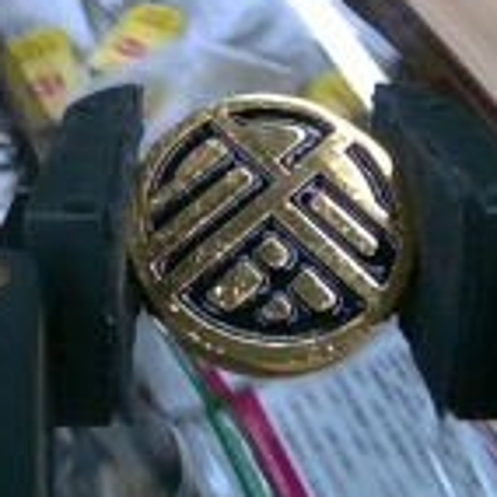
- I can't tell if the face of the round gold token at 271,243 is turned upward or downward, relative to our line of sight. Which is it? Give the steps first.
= Normal (right, down, forward): [0.01, -0.38, -0.93]
Result: Upward.
